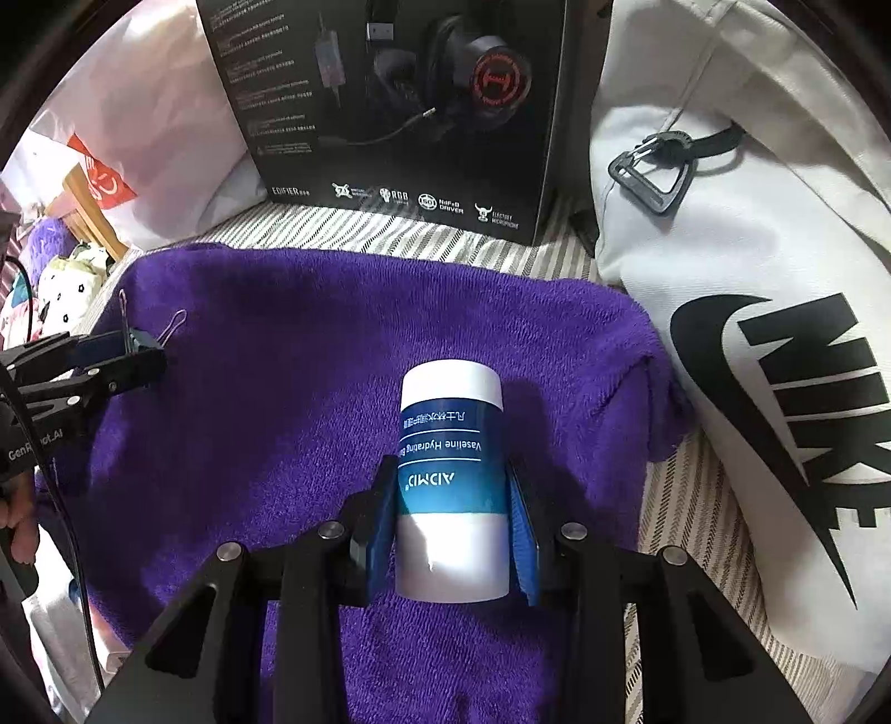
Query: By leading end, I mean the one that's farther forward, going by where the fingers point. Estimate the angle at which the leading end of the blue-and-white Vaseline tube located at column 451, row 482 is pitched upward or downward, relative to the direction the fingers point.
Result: 49° up
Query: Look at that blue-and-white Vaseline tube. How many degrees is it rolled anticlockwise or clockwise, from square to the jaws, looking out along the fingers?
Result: 1° anticlockwise
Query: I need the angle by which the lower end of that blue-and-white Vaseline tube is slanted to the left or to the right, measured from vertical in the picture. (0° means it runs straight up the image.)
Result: 1° right
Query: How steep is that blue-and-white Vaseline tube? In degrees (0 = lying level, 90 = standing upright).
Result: 1°
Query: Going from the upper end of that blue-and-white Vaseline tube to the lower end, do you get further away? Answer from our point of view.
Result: no
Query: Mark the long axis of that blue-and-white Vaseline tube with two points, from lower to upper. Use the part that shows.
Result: column 453, row 602 and column 449, row 360
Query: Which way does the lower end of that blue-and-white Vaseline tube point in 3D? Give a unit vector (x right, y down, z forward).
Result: [0.00, 0.87, -0.48]
